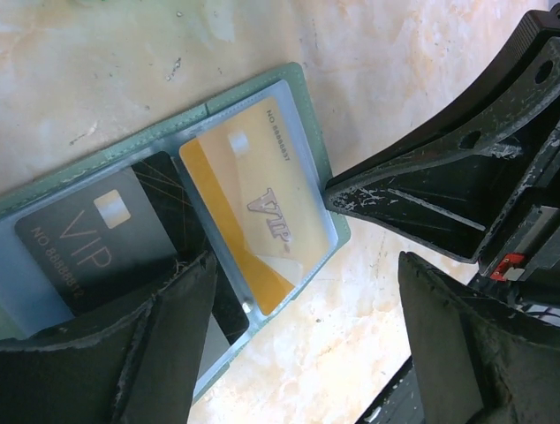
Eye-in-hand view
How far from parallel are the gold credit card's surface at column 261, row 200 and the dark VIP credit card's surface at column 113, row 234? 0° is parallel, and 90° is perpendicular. 4°.
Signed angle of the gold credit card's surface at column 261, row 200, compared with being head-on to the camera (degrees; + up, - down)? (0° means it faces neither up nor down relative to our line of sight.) -5
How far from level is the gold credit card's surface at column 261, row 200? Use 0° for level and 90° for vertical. 2°.
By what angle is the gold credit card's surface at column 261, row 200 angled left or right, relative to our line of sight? 39° right.
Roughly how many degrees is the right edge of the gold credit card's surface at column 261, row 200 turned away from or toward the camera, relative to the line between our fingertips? 46° away from the camera.
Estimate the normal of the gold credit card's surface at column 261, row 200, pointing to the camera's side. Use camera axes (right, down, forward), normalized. [0.67, 0.09, -0.74]
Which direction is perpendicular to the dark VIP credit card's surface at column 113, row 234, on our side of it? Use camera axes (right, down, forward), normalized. [0.68, 0.02, -0.73]
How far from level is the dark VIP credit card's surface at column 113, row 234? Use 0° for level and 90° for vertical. 2°.
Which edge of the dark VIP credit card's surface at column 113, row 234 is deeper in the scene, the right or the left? The right edge.
